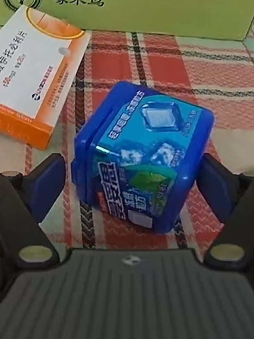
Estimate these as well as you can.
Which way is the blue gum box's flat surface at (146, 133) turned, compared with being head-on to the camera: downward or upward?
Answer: up
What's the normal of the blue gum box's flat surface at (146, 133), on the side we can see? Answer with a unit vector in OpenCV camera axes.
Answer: [0.06, -0.52, -0.85]
